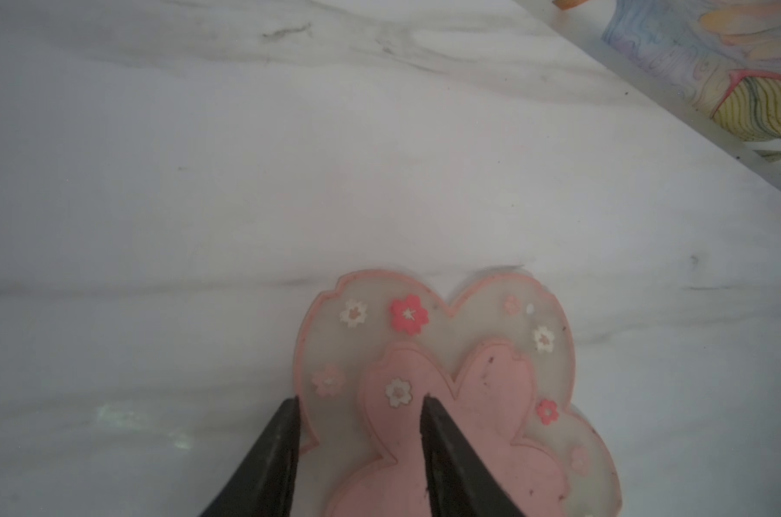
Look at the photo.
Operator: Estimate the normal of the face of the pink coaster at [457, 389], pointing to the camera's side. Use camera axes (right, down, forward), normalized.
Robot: [0.33, -0.12, -0.93]
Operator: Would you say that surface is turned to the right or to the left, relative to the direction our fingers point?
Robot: To the right
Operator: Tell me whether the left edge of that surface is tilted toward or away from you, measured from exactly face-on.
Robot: Toward me
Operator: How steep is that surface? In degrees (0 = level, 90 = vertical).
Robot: 0 degrees
